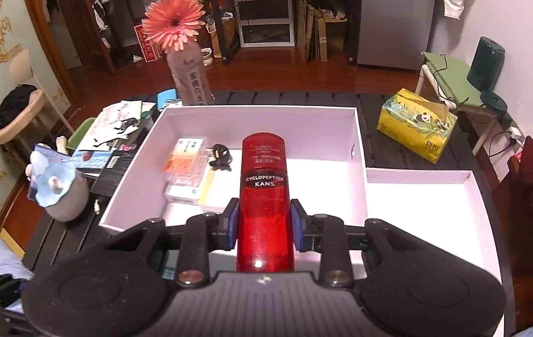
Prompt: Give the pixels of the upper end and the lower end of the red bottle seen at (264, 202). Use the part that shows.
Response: (261, 132) and (267, 272)

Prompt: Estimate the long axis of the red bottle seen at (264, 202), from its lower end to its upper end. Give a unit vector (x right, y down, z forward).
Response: x=-0.04, y=-0.83, z=0.55

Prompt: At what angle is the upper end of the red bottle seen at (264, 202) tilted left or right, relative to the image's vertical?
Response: Left by 2 degrees

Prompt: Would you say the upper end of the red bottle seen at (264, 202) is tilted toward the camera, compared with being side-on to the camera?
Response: Nope

